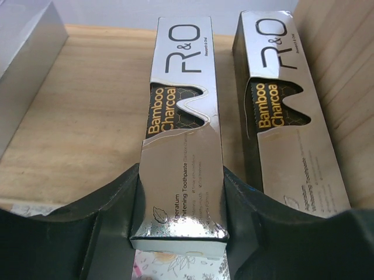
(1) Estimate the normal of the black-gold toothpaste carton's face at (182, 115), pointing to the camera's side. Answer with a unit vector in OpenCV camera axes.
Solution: (-0.01, -0.53, -0.85)
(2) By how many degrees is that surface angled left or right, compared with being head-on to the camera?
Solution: left by 2 deg
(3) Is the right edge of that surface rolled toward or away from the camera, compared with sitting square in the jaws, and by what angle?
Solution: toward the camera by 2 deg
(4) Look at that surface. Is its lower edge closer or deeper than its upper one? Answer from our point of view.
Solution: closer
